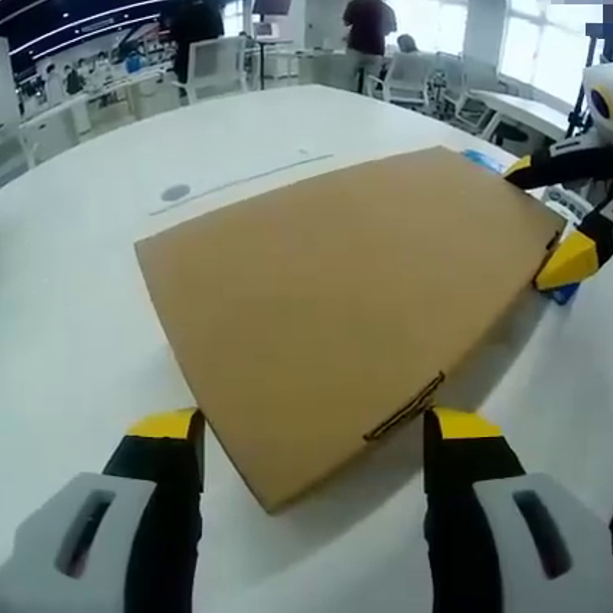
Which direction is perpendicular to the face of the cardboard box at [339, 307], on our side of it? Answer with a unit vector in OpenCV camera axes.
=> (0.03, -0.61, -0.79)
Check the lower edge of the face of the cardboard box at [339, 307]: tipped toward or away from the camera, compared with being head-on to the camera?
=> toward
